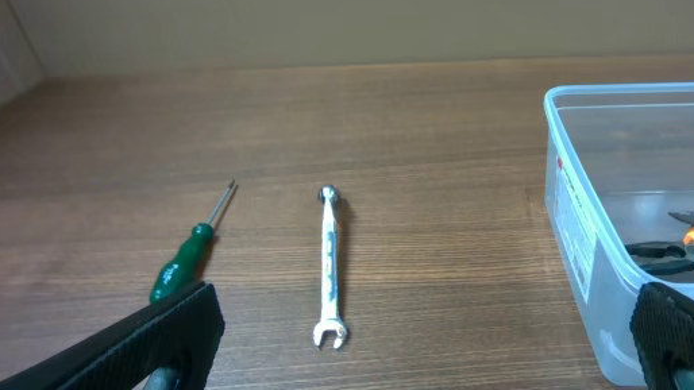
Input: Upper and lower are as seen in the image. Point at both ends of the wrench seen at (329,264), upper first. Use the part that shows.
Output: (330,185) and (329,349)
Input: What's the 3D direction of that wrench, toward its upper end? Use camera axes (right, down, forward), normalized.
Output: [-0.03, -0.76, 0.65]
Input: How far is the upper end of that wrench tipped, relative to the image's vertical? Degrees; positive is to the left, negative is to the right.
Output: 0
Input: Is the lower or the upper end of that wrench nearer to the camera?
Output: the lower end
